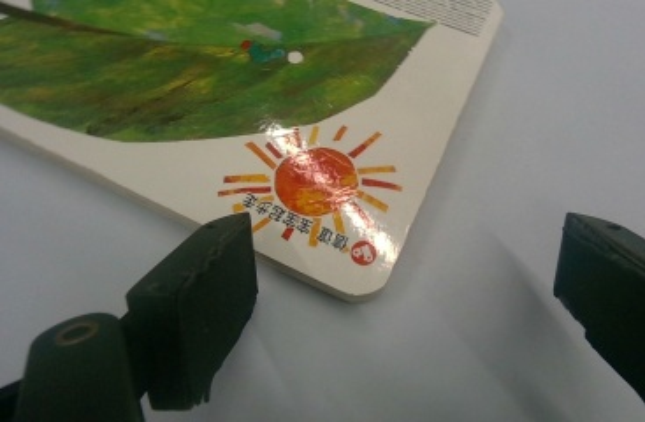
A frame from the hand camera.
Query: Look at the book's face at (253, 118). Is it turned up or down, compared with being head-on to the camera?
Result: up
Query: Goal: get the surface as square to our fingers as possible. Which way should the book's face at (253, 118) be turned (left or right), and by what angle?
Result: turn it 5 deg left
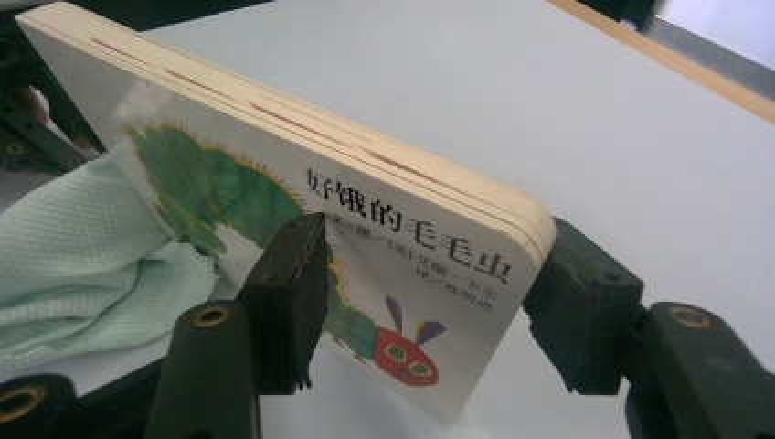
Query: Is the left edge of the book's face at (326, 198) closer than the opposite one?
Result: no
